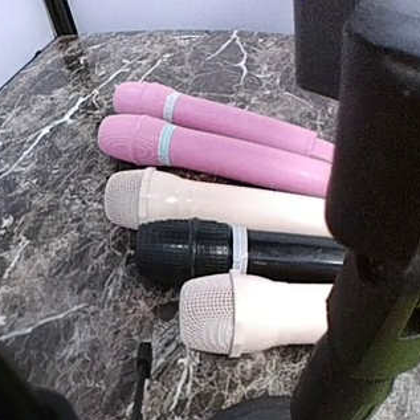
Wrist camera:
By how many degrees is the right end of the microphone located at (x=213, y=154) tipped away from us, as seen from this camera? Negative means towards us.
-12
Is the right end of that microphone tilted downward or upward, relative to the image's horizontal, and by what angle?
down by 13°
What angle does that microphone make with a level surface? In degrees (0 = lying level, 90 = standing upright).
5°
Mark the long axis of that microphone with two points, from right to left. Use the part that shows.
(x=327, y=185) and (x=98, y=132)
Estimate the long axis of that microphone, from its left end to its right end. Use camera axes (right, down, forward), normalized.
(0.95, 0.24, -0.18)
